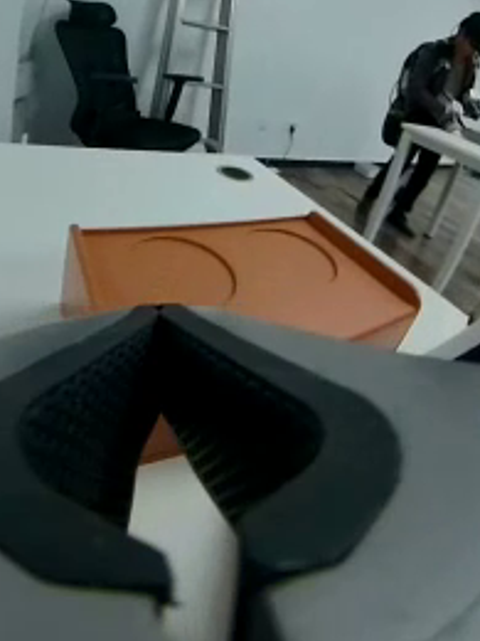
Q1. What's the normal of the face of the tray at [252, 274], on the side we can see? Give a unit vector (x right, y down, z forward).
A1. (0.28, -0.69, -0.67)

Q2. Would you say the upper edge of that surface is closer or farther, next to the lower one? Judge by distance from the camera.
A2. Farther

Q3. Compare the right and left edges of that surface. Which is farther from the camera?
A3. The right edge

